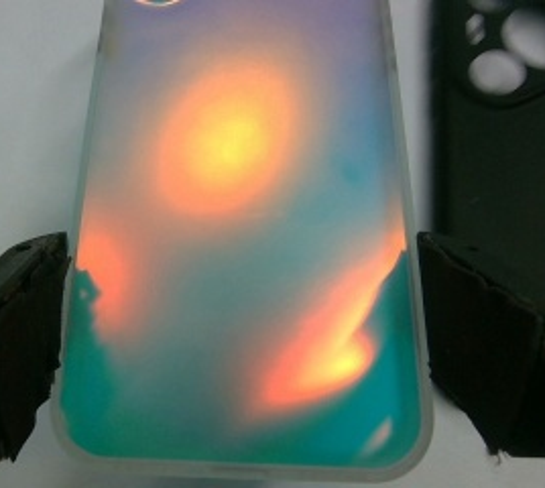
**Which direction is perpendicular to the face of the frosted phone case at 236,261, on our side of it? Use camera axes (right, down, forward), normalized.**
x=0.08, y=-0.26, z=-0.96

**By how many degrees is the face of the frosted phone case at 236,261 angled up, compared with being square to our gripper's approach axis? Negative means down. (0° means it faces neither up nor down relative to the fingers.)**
33

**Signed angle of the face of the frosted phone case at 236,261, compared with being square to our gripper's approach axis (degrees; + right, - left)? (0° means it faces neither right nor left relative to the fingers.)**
-6

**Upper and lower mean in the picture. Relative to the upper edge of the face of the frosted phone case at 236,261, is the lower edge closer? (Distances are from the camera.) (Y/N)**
Y

